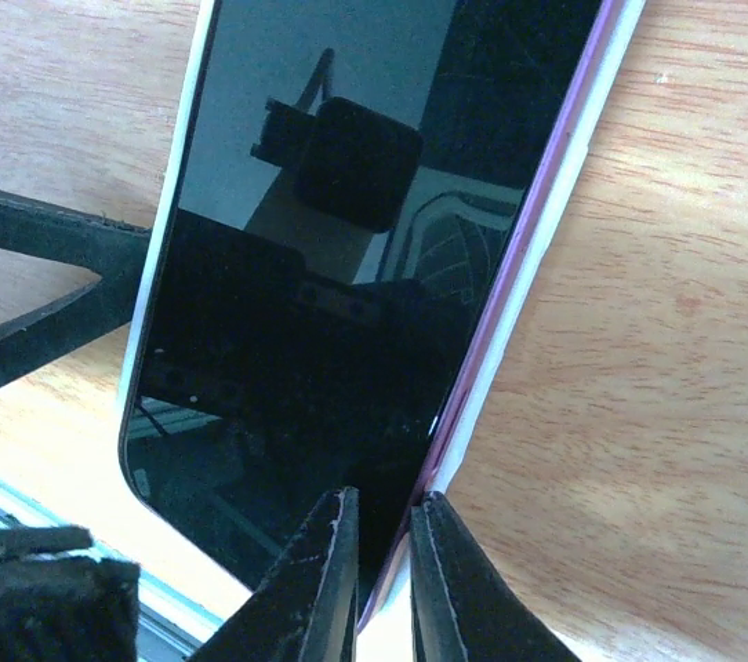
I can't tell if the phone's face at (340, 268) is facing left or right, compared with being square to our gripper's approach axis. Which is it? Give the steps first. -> Normal (right, down, forward): (-0.38, 0.11, -0.92)
Fingers: (0.02, -0.44, 0.90)
Result: left
